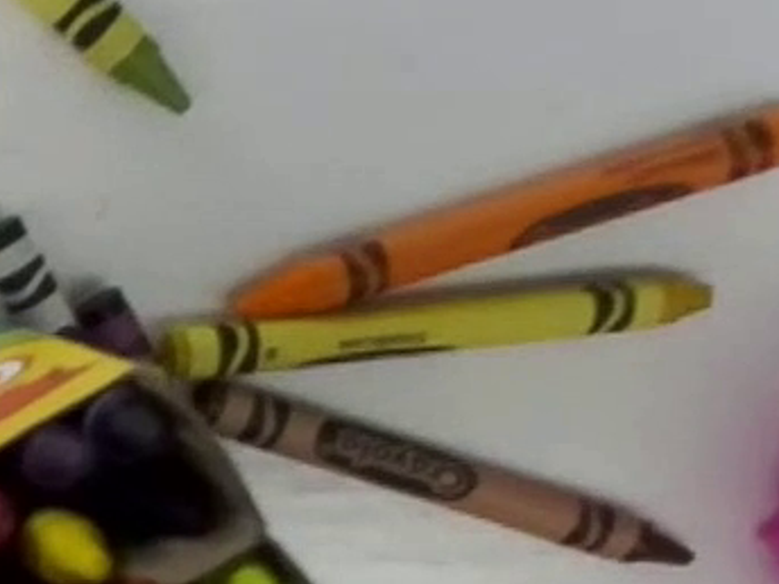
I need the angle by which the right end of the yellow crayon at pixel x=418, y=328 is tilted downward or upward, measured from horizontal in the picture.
Upward by 7 deg

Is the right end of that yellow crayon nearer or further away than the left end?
Further away

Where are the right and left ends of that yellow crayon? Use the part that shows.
x=712, y=293 and x=161, y=358

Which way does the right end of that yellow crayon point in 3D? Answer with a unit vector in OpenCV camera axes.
x=0.90, y=-0.06, z=0.43

